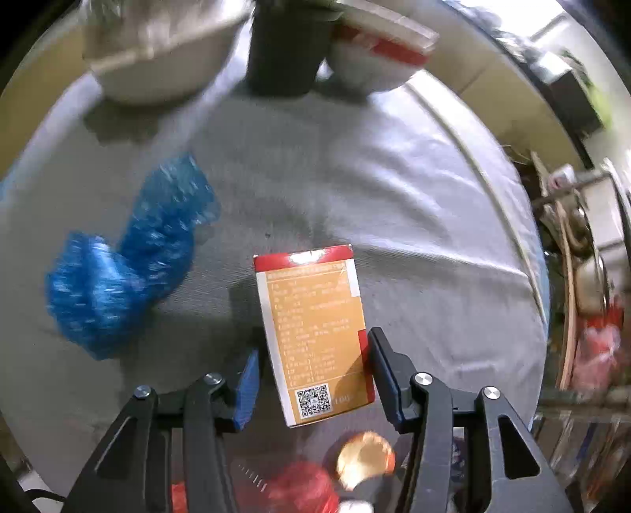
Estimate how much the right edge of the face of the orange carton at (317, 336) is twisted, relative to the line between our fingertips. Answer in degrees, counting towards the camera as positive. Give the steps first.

Normal (right, down, forward): (0.25, -0.22, -0.94)
Line between the fingertips: (1.00, 0.01, 0.02)
Result: -14

